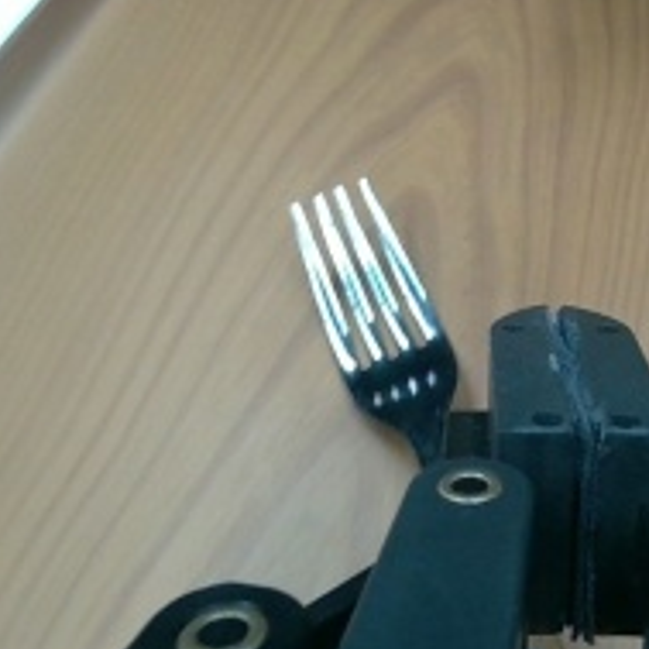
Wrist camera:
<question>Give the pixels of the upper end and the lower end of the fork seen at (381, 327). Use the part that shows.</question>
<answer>(319, 193) and (441, 455)</answer>
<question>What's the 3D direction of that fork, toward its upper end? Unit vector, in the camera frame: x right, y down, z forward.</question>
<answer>[-0.25, -0.66, 0.71]</answer>
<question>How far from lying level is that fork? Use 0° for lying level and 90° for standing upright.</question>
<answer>5 degrees</answer>
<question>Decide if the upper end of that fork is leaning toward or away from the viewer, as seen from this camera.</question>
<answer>Away</answer>
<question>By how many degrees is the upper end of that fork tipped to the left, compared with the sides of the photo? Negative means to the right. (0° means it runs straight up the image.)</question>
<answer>25</answer>
